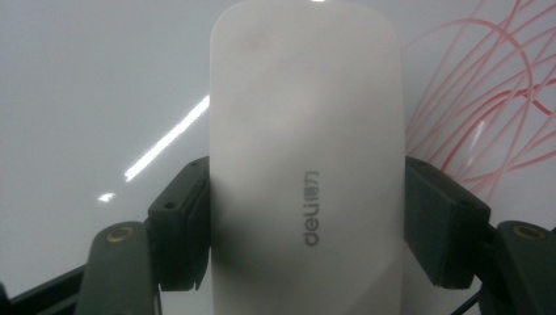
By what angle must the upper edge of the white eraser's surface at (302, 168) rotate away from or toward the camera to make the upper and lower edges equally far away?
Turn it 2° away from the camera.

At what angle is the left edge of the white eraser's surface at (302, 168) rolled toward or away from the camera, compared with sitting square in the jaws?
1° toward the camera.

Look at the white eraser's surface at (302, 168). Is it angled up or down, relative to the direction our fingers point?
Up.

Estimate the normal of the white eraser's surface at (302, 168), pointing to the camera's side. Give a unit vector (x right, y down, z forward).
[0.02, 0.00, -1.00]

